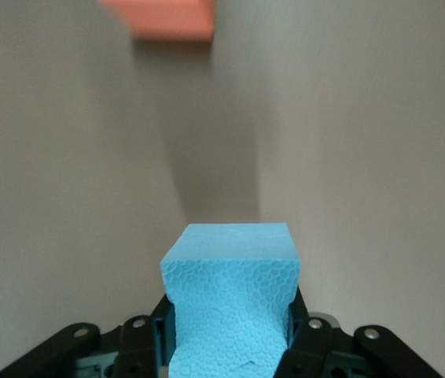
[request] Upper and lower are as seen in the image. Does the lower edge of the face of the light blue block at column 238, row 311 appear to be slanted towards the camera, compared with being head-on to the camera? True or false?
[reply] False.
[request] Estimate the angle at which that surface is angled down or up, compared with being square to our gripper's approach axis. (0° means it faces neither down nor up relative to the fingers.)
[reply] Down by 3 deg.
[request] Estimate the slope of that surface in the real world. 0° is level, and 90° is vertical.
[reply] 2 deg.
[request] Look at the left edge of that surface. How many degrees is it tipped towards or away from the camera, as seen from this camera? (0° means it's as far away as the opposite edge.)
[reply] Away from the camera by 3 deg.
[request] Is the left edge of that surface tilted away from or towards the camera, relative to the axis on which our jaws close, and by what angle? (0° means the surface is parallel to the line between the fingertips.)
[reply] 0 deg.
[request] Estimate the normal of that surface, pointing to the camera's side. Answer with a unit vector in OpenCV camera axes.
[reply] x=-0.10, y=0.13, z=-0.99
